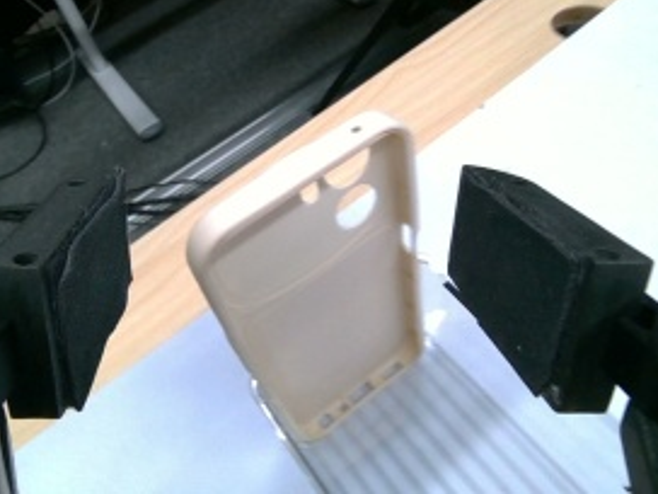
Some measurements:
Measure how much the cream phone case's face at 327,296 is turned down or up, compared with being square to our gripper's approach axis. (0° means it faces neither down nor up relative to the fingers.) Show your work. Normal (right, down, forward): [0.58, 0.56, -0.59]
Fingers: [-0.13, -0.38, 0.92]
Result: 18° down
